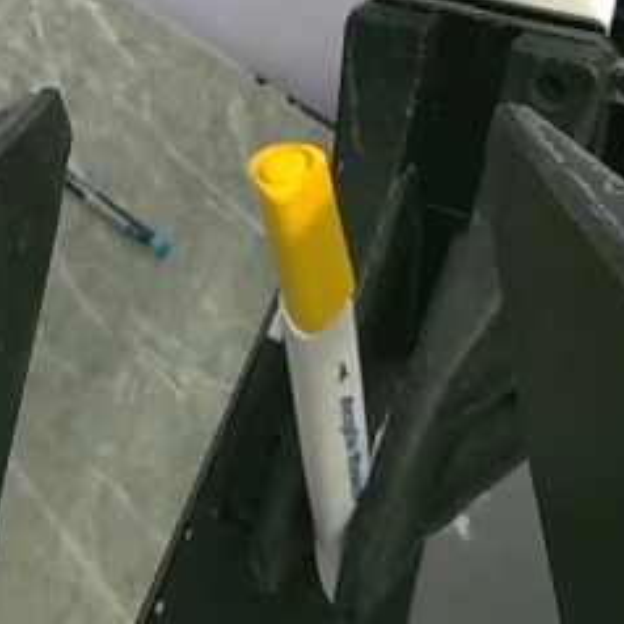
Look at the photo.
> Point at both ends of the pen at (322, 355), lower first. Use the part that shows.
(348, 596) and (299, 142)
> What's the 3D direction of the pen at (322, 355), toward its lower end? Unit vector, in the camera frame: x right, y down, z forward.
[0.08, 0.68, 0.73]
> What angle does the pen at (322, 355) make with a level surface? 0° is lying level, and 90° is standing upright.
56°
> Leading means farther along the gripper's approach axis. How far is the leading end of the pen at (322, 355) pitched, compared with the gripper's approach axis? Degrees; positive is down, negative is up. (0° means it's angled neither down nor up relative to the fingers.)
-70
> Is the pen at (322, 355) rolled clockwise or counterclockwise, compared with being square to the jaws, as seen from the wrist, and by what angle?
counterclockwise by 5°
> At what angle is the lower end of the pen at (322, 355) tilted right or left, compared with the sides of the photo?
right by 6°
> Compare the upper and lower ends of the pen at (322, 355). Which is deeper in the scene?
the lower end
